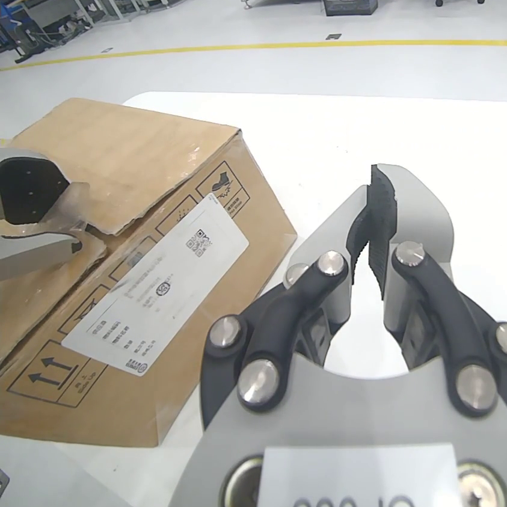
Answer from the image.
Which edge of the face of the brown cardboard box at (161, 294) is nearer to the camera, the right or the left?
left
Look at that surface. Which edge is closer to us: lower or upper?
upper
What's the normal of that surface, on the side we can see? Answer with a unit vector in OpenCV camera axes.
x=0.71, y=0.33, z=-0.62
